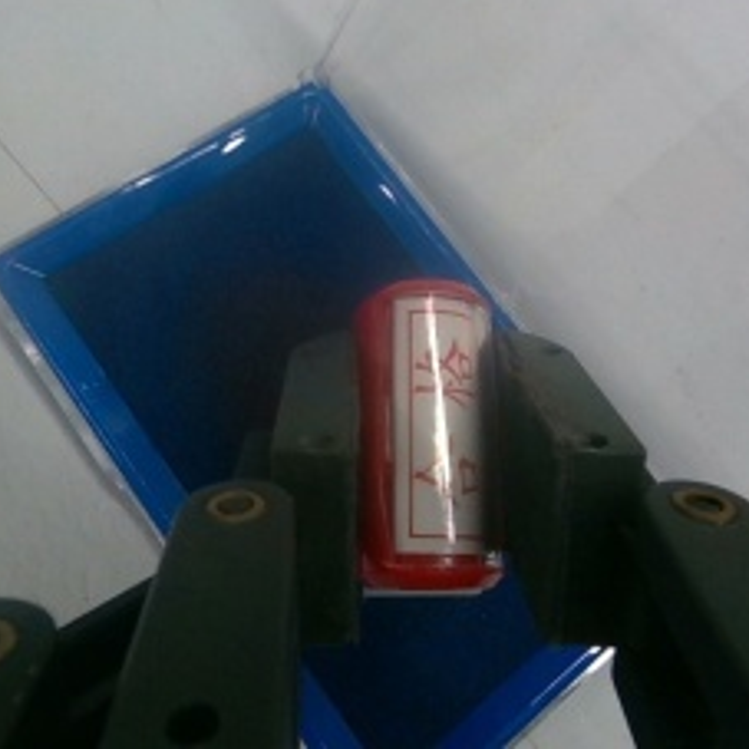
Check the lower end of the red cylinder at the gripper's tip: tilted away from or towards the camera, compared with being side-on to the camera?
Towards the camera
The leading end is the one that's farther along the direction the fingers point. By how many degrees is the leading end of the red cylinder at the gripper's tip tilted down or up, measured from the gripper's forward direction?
55 degrees up
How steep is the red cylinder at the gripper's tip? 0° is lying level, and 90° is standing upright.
2 degrees
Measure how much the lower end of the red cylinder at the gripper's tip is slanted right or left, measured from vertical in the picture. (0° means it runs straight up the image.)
1 degree right
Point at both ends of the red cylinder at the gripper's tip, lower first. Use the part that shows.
column 426, row 592 and column 422, row 281
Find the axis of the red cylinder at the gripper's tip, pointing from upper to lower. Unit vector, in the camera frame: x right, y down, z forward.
(-0.01, 0.96, -0.28)
